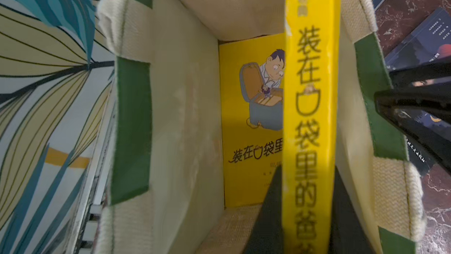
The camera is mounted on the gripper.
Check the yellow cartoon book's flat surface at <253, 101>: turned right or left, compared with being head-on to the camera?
left
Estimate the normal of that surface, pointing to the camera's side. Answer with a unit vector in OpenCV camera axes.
[-0.31, 0.04, -0.95]
